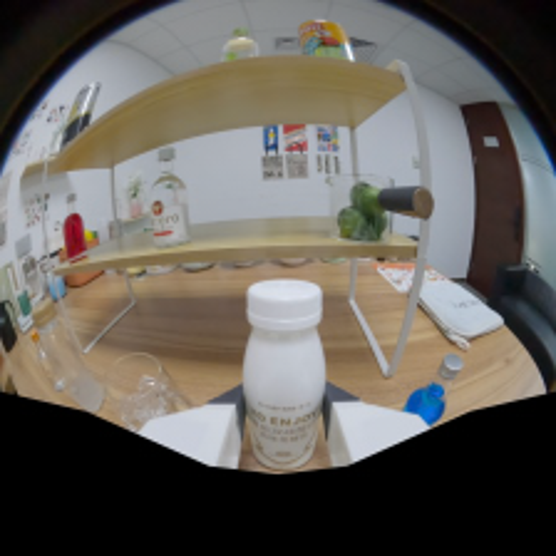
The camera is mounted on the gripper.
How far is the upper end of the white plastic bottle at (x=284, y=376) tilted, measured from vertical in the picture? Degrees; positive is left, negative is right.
-3
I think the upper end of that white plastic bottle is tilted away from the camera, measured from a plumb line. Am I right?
Yes
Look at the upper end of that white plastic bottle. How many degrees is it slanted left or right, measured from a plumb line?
5° right
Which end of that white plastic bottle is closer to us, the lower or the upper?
The upper end
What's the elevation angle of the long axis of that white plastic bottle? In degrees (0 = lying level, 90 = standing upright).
74°
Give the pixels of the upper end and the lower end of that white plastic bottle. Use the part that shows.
(x=289, y=281) and (x=278, y=468)
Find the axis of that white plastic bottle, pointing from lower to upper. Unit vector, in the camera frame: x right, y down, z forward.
(0.03, -0.99, -0.12)
